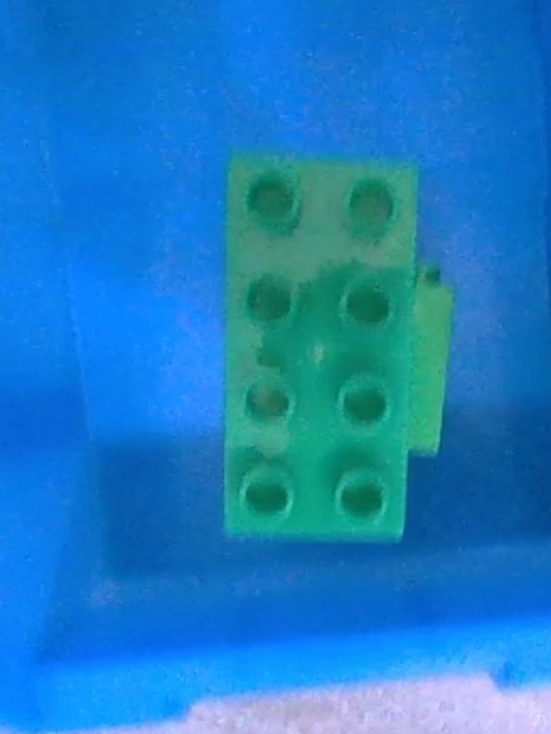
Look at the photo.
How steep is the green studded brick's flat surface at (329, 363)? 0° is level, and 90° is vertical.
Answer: 1°.
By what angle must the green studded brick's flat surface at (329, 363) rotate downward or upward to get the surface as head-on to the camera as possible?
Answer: 0°.
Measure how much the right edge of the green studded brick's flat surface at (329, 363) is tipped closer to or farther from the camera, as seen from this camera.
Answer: Closer by 1°.
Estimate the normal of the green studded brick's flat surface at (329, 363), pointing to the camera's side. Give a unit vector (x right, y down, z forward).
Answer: (-0.09, 0.00, -1.00)
